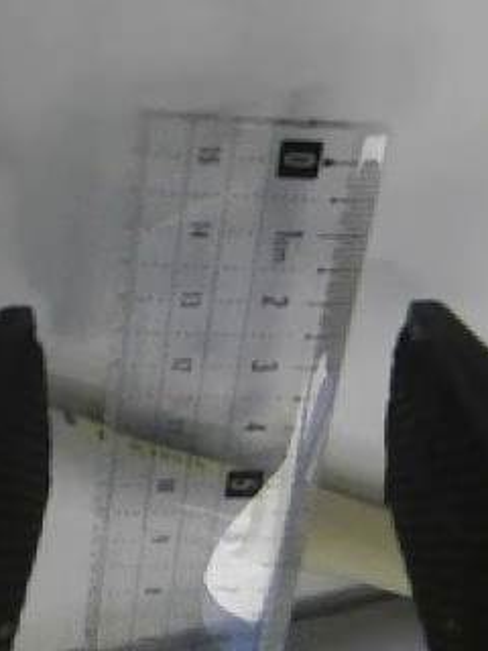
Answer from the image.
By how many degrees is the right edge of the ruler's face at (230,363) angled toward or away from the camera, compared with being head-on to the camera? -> 2 deg away.
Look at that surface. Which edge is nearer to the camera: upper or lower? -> Upper.
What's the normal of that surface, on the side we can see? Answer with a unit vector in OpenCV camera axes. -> x=0.03, y=0.58, z=-0.81
